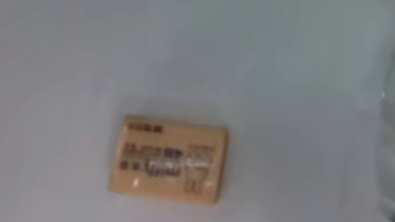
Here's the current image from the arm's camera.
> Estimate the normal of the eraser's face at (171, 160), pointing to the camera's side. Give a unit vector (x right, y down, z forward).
x=-0.15, y=0.03, z=-0.99
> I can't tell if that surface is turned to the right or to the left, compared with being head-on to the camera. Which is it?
Left
